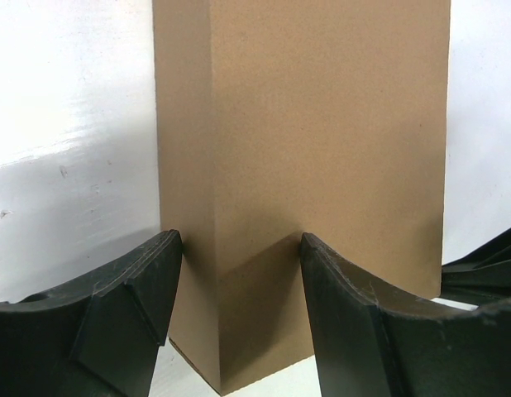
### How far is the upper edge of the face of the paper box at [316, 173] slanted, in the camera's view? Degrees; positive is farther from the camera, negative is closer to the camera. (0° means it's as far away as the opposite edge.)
0

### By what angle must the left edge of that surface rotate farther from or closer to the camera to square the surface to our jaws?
Turn it farther from the camera by 34 degrees.

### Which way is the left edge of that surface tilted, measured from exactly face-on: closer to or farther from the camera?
Closer.

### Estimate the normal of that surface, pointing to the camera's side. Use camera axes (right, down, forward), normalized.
(0.56, 0.06, -0.83)

